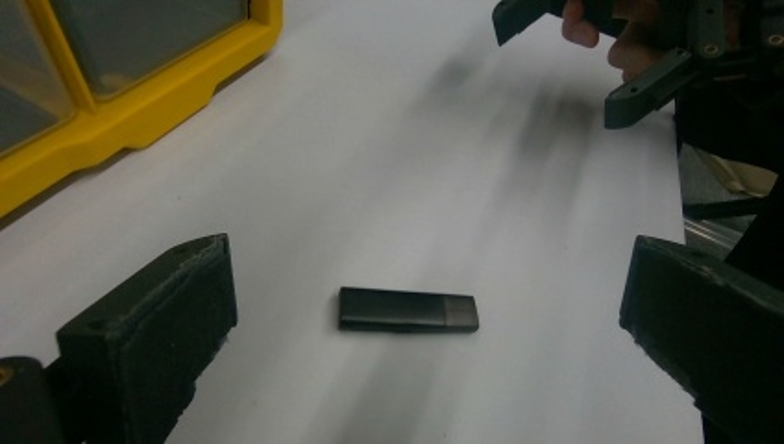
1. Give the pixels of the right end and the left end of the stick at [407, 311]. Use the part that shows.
[477, 315] and [338, 308]
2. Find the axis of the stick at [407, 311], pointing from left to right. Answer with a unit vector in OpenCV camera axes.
[0.97, 0.09, 0.21]
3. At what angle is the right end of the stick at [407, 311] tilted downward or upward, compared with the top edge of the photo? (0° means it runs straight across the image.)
Downward by 3 deg
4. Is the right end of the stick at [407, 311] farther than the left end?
Yes
